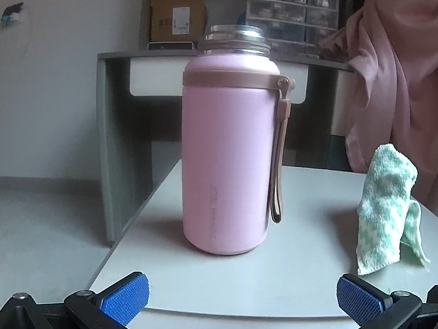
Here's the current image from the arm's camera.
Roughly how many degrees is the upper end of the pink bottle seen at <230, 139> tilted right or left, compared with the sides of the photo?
Right by 1°.
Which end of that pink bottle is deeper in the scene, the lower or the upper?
Lower.
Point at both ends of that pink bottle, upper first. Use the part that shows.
<234, 25> and <229, 254>
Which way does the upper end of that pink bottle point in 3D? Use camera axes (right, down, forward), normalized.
[0.00, -0.97, -0.26]
